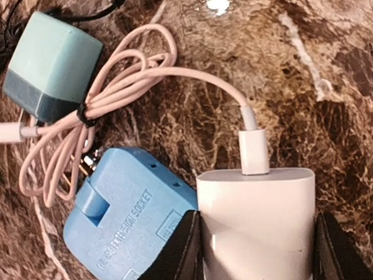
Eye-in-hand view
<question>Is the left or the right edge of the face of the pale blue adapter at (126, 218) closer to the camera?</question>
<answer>right</answer>
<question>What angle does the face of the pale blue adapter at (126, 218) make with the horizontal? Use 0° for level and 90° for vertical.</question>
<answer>2 deg</answer>
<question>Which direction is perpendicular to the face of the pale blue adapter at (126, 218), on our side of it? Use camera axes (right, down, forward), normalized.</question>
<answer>(-0.28, 0.01, -0.96)</answer>
